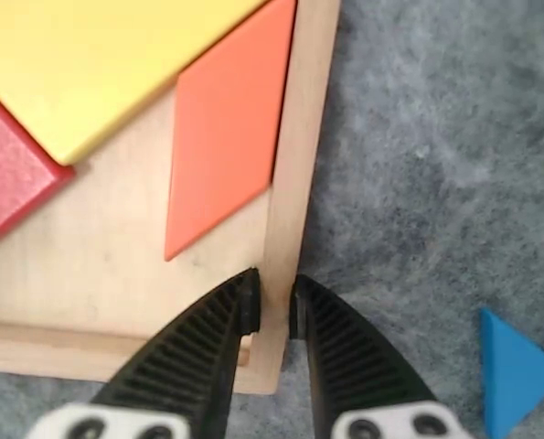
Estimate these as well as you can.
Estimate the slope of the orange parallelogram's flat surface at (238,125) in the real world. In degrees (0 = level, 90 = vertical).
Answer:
4°
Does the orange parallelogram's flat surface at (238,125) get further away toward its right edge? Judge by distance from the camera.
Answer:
no
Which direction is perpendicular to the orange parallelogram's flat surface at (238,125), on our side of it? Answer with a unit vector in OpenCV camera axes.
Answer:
[-0.09, 0.25, -0.96]
